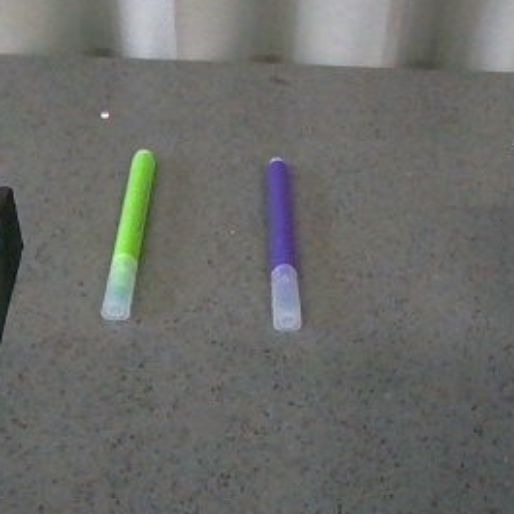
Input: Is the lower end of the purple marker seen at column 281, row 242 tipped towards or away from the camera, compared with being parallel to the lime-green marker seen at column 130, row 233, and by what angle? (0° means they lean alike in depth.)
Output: towards by 1 degree
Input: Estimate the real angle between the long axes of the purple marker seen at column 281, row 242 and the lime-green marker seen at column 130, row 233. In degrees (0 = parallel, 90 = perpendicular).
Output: 2 degrees
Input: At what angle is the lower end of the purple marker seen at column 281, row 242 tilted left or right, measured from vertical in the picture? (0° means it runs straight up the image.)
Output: right by 3 degrees
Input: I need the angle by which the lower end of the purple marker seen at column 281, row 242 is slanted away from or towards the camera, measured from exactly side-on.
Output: towards by 45 degrees
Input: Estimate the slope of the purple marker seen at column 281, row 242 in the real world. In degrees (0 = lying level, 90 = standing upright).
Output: 0 degrees
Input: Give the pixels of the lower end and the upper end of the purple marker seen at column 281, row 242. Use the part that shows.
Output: column 286, row 331 and column 276, row 157
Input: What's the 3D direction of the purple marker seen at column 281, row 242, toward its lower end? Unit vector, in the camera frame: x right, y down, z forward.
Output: [0.01, 0.73, -0.69]
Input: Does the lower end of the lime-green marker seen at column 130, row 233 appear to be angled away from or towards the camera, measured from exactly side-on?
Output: towards
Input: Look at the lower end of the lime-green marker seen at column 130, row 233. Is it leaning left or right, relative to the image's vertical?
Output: left
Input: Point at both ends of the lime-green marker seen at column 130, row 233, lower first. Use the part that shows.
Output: column 113, row 320 and column 146, row 150
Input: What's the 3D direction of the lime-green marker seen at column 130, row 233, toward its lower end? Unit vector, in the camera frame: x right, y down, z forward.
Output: [-0.01, 0.74, -0.67]
